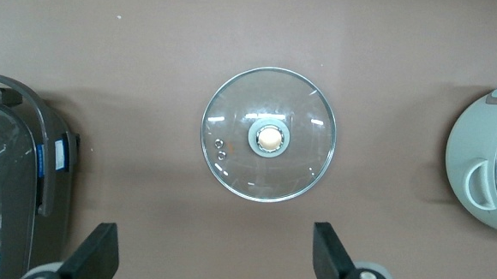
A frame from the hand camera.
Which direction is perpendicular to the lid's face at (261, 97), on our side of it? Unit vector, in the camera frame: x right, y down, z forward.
[0.02, 0.10, -1.00]
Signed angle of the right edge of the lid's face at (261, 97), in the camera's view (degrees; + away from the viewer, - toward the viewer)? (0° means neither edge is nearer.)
3
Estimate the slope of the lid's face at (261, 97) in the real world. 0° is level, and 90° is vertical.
0 degrees
